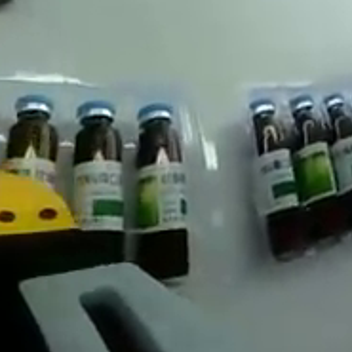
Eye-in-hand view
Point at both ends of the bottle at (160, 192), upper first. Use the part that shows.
(152, 104) and (161, 280)
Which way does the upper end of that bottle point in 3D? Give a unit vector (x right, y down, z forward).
(-0.13, -0.95, 0.28)
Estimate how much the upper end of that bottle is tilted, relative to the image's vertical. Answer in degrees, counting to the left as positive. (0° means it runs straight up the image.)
3
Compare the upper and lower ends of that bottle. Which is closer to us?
the lower end
